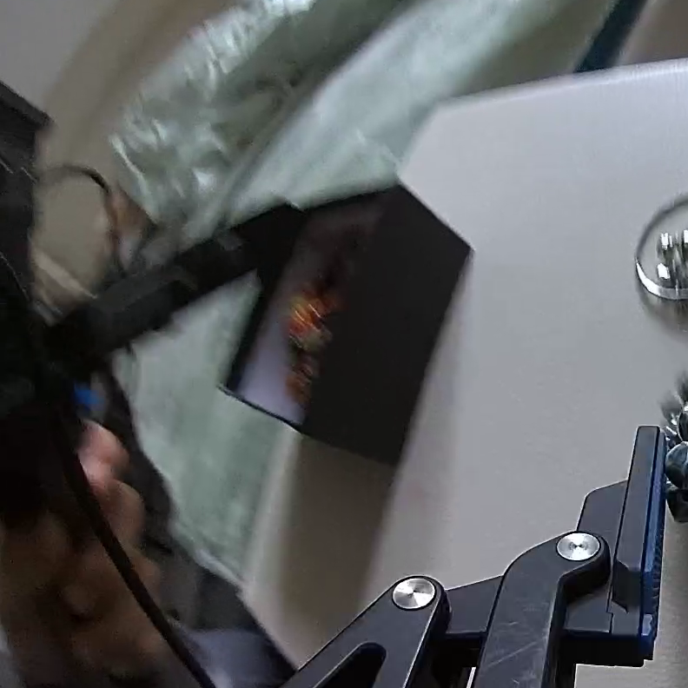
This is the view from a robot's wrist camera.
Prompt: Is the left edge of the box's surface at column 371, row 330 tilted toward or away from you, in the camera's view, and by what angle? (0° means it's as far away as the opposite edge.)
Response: toward by 32°

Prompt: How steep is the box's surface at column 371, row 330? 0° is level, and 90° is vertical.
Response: 90°

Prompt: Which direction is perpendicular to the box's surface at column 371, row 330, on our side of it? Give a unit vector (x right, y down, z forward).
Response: x=0.48, y=0.09, z=-0.87

